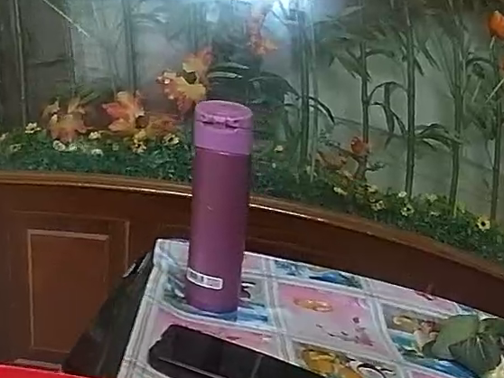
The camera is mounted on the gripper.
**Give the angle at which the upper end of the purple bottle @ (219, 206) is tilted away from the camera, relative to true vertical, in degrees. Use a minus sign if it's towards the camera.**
0

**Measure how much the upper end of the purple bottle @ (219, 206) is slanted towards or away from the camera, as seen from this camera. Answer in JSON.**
{"direction": "towards", "degrees": 11}

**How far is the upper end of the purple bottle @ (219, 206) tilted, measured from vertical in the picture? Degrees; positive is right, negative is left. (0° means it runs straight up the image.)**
4

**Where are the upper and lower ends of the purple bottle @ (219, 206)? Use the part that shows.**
(223, 100) and (208, 312)

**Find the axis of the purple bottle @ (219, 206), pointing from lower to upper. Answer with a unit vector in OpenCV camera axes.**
x=0.14, y=-0.98, z=-0.14

